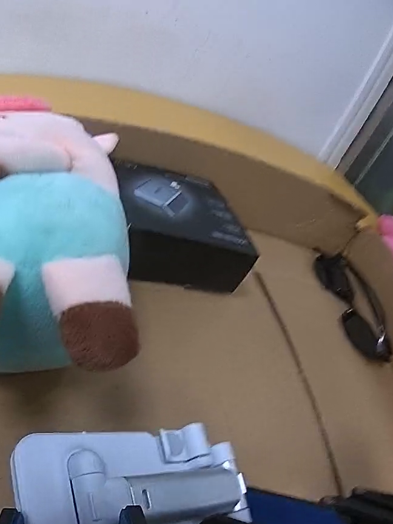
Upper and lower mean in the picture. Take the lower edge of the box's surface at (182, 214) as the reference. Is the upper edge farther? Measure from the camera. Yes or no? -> yes
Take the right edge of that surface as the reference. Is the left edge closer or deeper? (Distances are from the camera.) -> closer
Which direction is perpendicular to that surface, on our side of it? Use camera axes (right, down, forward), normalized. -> [0.45, -0.70, -0.56]
